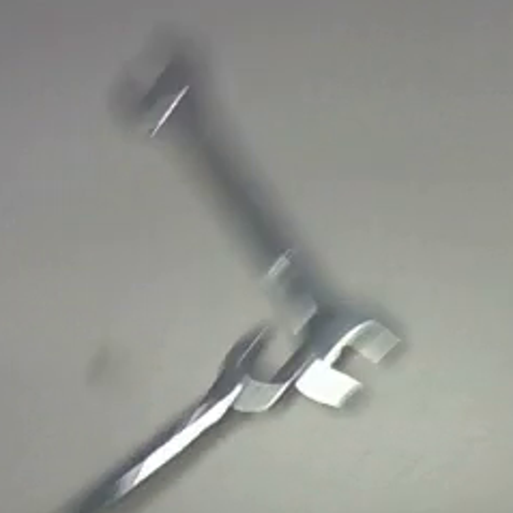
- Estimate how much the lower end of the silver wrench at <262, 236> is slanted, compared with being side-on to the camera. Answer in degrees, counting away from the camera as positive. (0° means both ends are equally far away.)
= -34
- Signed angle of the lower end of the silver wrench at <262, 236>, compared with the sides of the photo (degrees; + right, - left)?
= 33
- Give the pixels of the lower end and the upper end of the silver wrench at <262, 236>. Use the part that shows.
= <363, 389> and <144, 56>
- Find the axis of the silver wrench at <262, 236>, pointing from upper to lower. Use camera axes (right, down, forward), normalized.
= x=0.44, y=0.72, z=-0.53
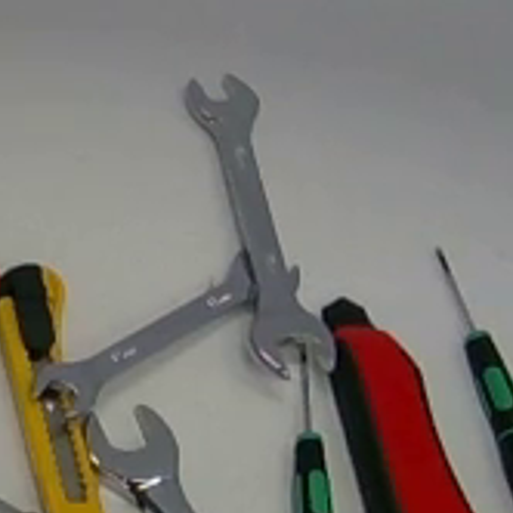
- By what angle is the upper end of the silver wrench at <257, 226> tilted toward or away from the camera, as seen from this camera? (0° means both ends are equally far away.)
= away by 39°
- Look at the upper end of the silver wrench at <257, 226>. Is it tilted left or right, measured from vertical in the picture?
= left
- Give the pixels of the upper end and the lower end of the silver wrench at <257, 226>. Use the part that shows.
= <214, 72> and <298, 377>
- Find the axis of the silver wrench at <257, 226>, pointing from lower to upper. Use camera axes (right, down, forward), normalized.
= x=-0.22, y=-0.77, z=0.60
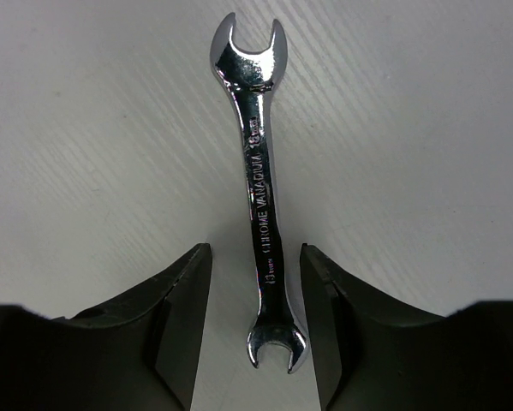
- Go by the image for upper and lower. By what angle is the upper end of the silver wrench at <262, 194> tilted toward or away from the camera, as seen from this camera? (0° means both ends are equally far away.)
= toward by 8°
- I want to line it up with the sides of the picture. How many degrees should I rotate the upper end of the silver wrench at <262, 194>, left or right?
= turn it right by 6°
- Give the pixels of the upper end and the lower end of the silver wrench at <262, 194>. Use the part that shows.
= <242, 11> and <281, 373>
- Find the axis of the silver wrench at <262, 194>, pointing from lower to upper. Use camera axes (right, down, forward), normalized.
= x=-0.11, y=-0.99, z=-0.13
